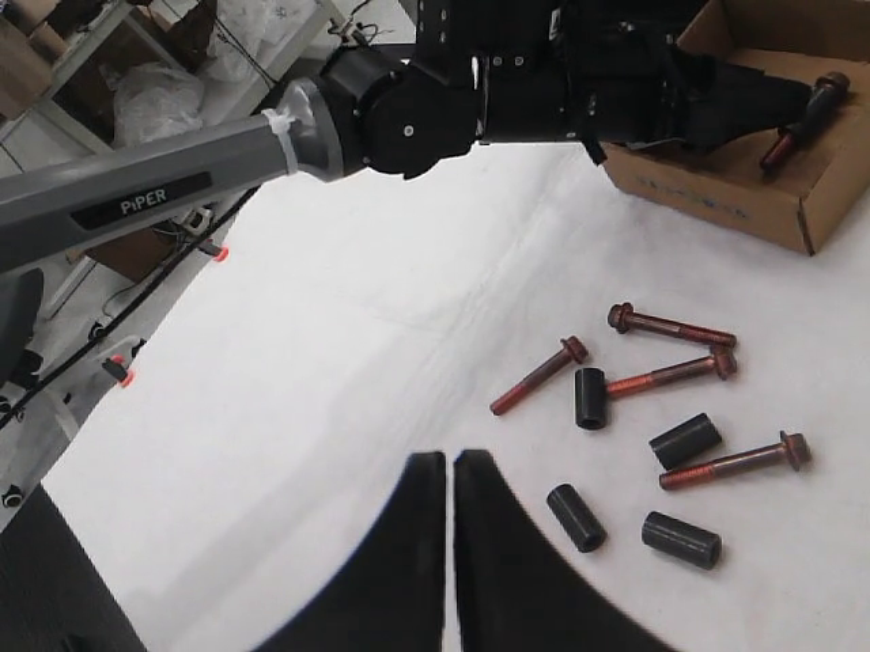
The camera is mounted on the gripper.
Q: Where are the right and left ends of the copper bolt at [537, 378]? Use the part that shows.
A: [582, 343] and [492, 412]
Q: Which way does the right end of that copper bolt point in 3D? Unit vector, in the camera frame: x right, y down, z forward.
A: x=0.74, y=-0.62, z=-0.27
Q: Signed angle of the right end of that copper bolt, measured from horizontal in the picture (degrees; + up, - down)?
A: 38
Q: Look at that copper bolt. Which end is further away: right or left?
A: Left
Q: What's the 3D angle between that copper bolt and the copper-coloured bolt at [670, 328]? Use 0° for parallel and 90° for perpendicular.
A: 56°
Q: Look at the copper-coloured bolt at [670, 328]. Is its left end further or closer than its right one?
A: Further
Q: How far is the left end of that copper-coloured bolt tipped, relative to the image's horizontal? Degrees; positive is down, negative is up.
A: -13
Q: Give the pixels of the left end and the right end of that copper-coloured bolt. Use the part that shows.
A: [608, 314] and [735, 343]
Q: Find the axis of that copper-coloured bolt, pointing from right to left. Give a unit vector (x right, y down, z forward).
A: x=-0.69, y=-0.21, z=0.69
